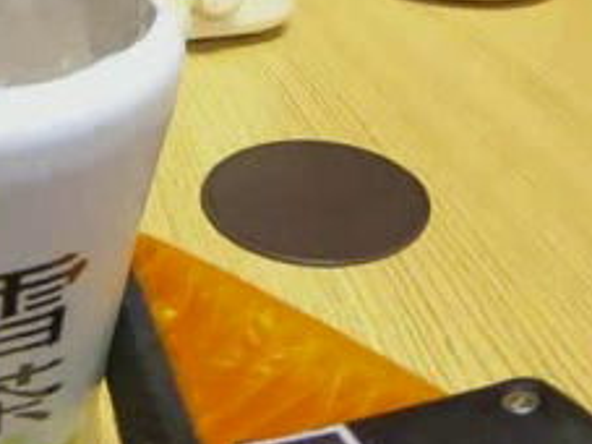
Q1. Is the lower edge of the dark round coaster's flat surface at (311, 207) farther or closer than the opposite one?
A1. closer

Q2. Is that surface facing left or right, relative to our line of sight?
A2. right

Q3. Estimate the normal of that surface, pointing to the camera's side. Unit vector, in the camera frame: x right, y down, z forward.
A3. [0.14, -0.75, -0.65]

